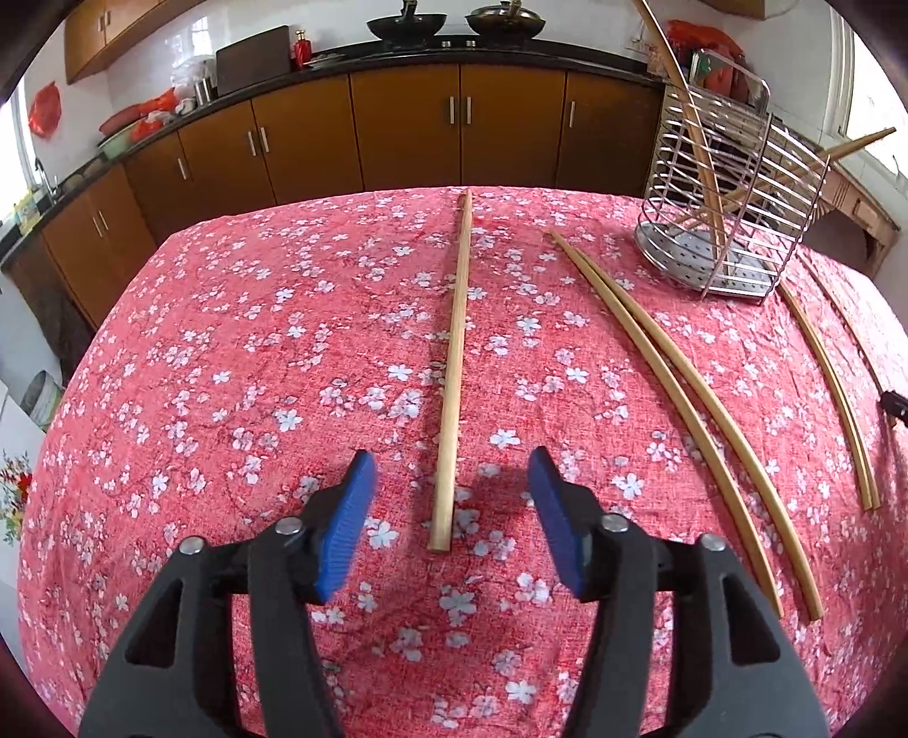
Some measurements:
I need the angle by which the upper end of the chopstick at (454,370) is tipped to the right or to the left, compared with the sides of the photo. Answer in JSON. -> {"direction": "right", "degrees": 5}
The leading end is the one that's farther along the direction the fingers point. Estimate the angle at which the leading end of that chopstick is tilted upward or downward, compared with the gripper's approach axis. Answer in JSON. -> {"direction": "up", "degrees": 37}
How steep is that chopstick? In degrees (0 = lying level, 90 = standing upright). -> 0°
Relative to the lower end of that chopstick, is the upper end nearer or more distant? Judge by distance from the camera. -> more distant
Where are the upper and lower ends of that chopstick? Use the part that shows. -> (469,188) and (439,552)
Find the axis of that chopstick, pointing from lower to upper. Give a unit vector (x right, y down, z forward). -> (0.07, -0.79, 0.61)
